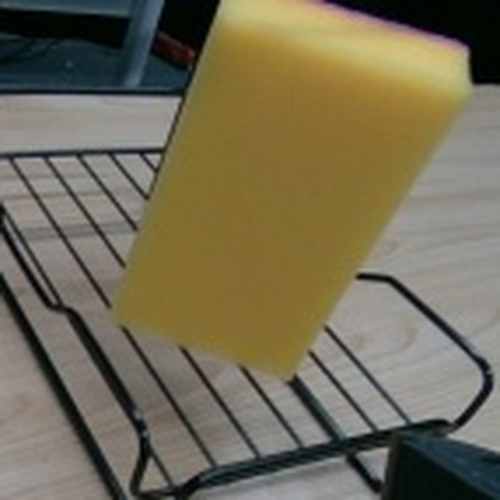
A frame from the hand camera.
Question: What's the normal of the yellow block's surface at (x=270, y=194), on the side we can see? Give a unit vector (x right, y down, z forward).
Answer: [-0.03, 0.50, -0.86]

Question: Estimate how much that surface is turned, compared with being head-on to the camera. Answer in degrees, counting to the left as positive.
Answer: 0

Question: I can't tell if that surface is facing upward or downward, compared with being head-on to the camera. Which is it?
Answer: Down.

